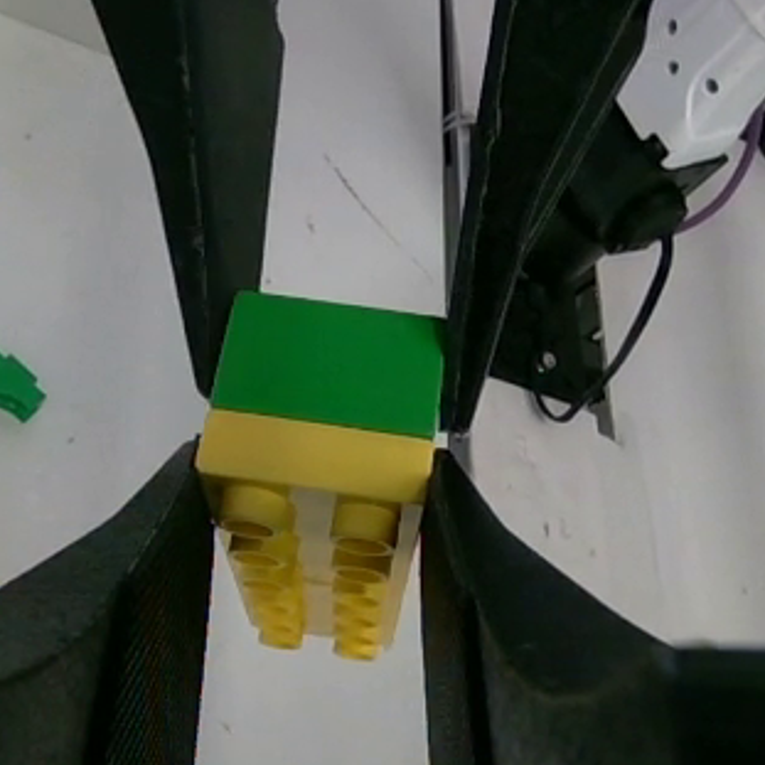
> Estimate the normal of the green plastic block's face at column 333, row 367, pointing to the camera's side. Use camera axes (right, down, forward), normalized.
x=0.04, y=-0.46, z=-0.89
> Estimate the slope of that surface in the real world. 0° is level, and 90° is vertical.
28 deg
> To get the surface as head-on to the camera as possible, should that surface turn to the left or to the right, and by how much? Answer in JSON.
{"turn": "none", "degrees": 0}
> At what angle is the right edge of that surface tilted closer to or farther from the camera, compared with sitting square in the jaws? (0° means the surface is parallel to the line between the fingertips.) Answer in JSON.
{"direction": "farther", "degrees": 1}
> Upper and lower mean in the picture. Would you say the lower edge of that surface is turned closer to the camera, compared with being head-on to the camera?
Yes
